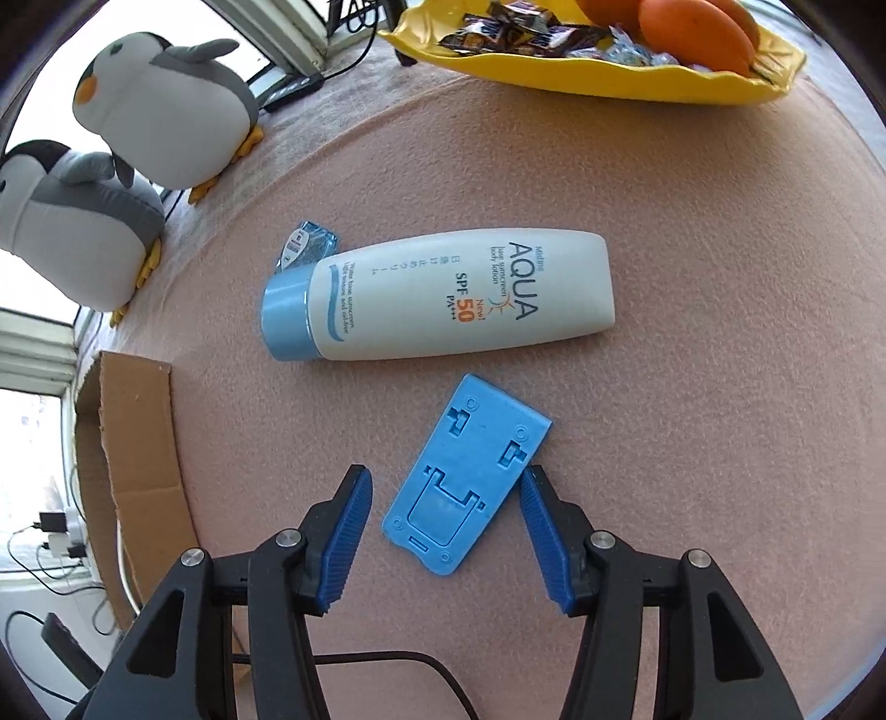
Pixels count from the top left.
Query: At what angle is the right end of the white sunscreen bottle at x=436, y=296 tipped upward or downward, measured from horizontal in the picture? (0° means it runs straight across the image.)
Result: 6 degrees up
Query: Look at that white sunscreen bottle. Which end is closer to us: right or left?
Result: right
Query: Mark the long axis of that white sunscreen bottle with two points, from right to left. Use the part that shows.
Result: x=612, y=286 and x=260, y=322
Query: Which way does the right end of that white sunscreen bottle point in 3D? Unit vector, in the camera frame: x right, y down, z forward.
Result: (0.98, -0.06, -0.21)
